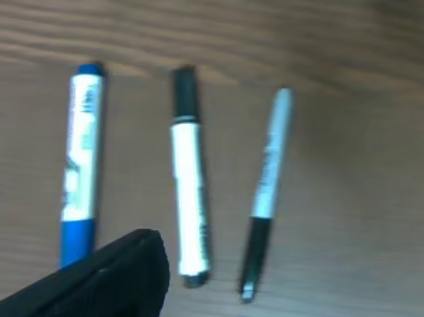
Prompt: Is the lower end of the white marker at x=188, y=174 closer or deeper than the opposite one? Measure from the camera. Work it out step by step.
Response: Ends: lower x=195, y=286; upper x=182, y=67
Axis, upper to lower (right, down, forward): [0.09, 0.97, -0.21]
Result: Closer

